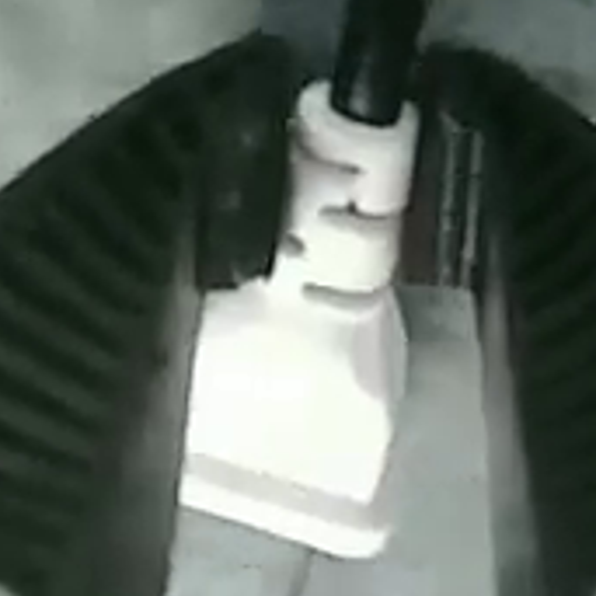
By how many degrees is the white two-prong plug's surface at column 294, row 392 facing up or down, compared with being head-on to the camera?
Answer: 51 degrees down.
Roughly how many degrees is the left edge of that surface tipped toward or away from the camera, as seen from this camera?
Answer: 6 degrees away from the camera.
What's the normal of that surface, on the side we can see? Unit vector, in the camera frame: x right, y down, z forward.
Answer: [-0.07, 0.74, -0.67]
